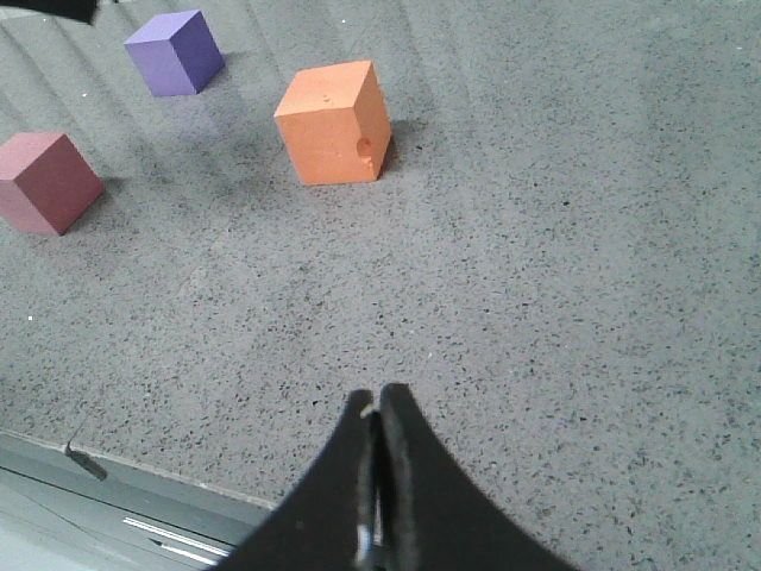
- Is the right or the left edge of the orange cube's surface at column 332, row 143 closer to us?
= the right edge
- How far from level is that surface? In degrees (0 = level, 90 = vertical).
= 90°
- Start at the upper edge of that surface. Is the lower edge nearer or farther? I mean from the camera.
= farther
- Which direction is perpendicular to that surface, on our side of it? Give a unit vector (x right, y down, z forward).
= x=-0.21, y=0.75, z=-0.62
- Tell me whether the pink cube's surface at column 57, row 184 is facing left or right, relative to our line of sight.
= right
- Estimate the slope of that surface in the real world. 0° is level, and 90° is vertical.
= 90°
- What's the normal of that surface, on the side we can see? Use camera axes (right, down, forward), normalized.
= x=0.88, y=0.16, z=-0.45
